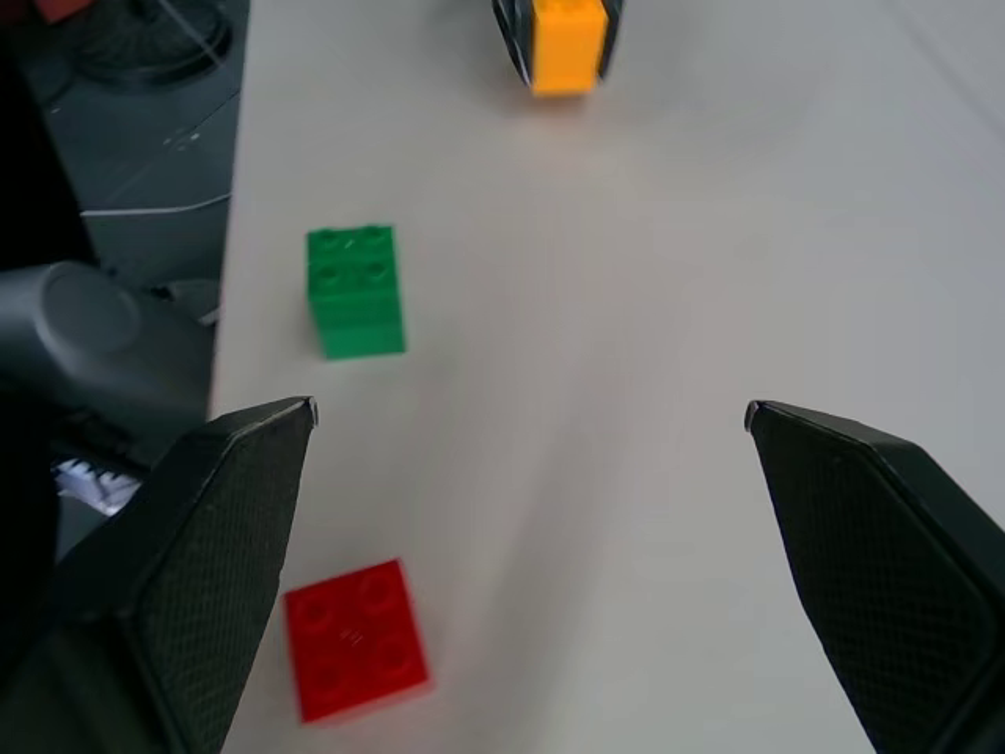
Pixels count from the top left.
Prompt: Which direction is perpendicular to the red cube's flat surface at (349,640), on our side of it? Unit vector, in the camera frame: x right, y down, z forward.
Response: (0.11, -0.52, -0.85)

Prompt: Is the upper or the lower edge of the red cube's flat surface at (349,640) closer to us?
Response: Lower.

